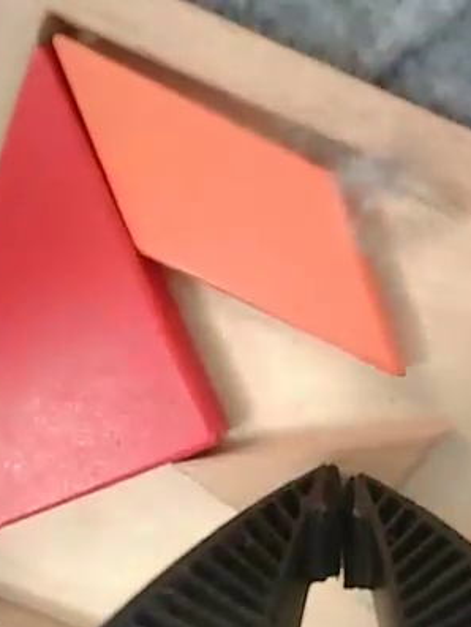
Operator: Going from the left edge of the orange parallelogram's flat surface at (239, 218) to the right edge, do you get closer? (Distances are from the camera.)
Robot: Yes
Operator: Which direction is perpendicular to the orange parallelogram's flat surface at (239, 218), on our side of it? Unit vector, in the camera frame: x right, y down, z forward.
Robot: x=-0.25, y=0.12, z=-0.96
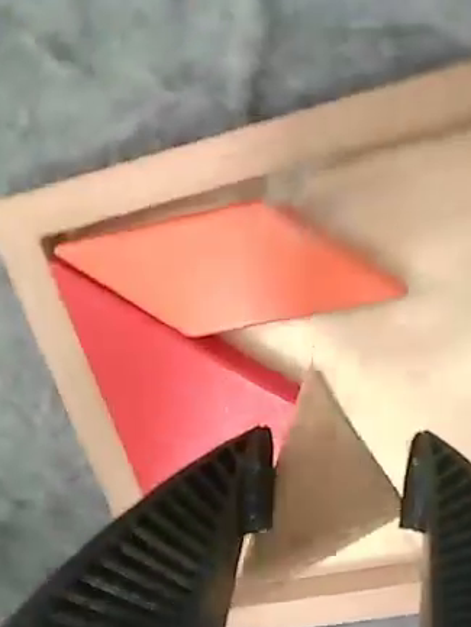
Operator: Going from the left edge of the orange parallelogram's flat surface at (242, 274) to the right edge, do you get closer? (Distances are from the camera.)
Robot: Yes
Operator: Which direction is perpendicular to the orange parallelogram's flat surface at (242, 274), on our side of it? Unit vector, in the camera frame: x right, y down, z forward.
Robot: x=-0.26, y=0.38, z=-0.89
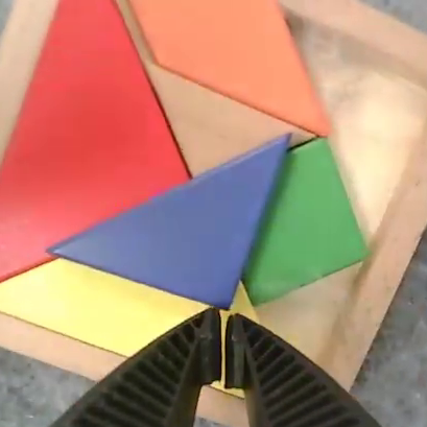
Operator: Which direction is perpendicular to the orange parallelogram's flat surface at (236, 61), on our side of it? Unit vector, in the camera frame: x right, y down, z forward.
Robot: x=-0.02, y=0.09, z=-1.00
